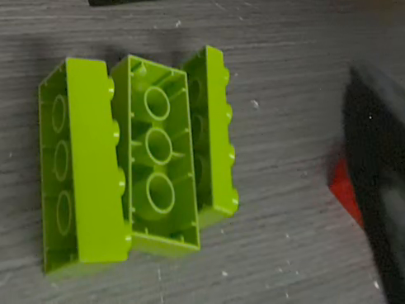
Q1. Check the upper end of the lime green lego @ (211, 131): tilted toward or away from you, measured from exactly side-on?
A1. away

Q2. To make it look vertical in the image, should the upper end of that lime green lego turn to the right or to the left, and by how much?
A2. turn it 4 degrees right

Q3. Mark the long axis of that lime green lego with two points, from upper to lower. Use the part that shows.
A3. (205, 46) and (218, 228)

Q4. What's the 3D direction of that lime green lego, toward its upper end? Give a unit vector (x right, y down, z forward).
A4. (0.00, -0.89, 0.45)

